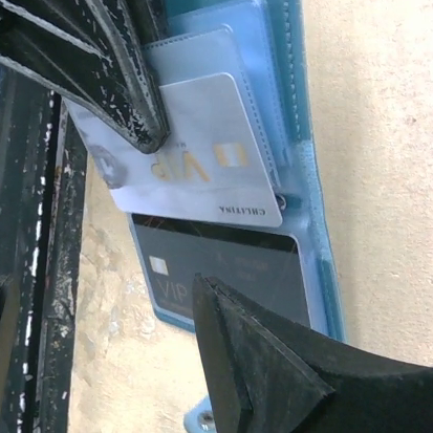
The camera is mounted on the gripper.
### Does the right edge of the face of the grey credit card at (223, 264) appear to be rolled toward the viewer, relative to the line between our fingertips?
yep

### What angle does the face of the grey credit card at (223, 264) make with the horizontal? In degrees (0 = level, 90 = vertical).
41°

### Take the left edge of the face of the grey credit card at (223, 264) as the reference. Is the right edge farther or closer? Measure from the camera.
closer

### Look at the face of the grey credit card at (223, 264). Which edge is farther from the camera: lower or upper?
lower

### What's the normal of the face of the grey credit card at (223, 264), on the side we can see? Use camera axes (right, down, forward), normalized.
[-0.64, 0.42, -0.64]

